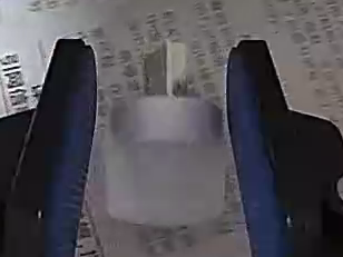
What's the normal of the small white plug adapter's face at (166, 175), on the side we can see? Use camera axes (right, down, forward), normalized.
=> [0.08, 0.36, -0.93]
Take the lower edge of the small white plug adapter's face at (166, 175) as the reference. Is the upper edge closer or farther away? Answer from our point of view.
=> Closer
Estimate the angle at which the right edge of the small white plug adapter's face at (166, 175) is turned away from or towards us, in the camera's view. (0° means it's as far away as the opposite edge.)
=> Away from us by 4°
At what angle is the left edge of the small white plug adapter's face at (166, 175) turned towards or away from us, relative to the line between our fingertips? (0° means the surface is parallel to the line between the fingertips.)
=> Towards us by 3°
